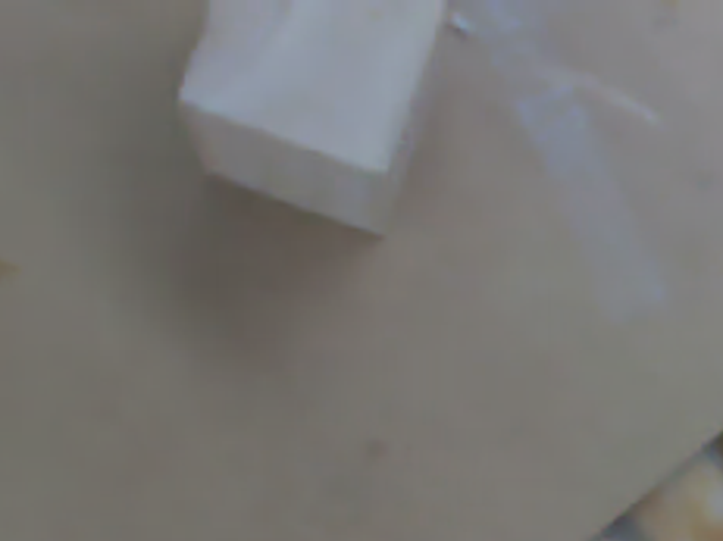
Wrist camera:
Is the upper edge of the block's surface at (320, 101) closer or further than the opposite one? further
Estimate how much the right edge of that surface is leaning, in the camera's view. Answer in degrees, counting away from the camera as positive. -2
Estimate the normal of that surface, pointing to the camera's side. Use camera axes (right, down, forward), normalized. (-0.01, -0.23, -0.97)
